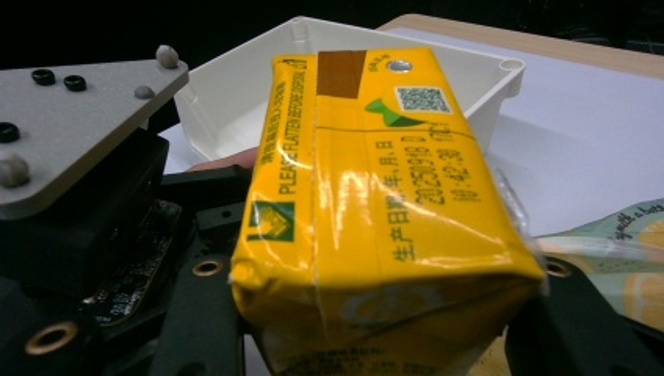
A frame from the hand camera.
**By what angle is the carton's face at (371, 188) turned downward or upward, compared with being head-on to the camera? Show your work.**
Normal (right, down, forward): [-0.02, -0.61, -0.79]
Result: 38° up

